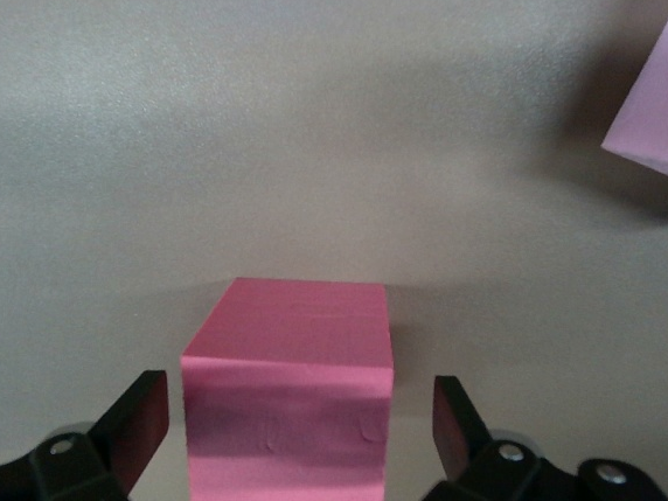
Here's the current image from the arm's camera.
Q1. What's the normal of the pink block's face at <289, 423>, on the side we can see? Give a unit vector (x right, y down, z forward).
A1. [-0.04, 0.28, -0.96]

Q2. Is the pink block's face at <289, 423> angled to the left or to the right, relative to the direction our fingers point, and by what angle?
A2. left by 3°

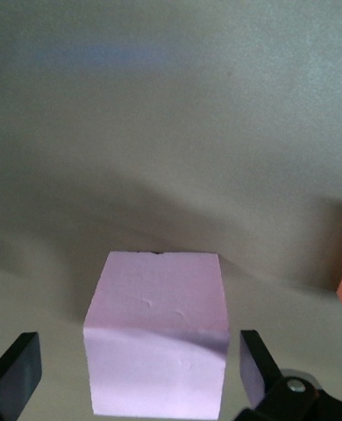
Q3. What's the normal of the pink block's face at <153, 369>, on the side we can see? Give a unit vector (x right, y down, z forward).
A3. [-0.03, 0.42, -0.91]

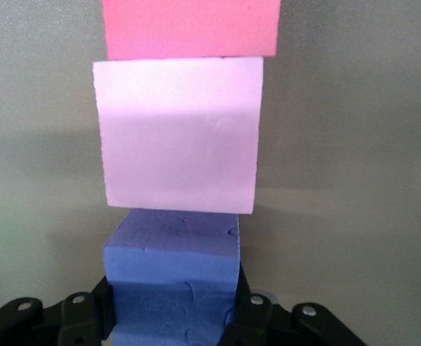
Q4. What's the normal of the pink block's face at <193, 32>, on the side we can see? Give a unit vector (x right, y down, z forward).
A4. [-0.05, 0.30, -0.95]

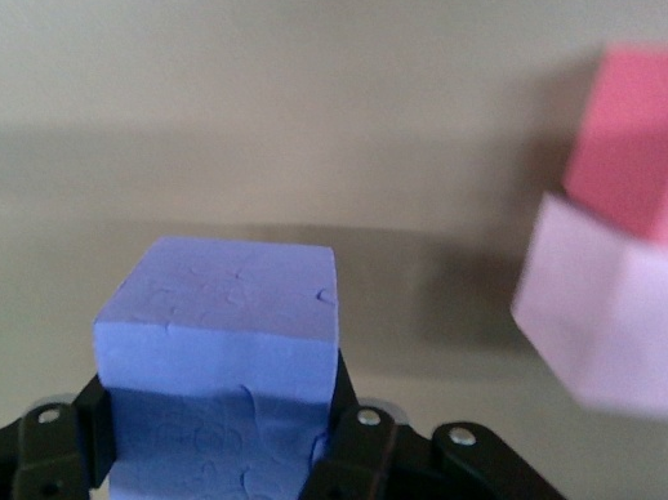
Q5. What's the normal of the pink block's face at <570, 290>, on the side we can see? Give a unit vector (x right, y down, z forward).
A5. [-0.99, -0.13, -0.09]

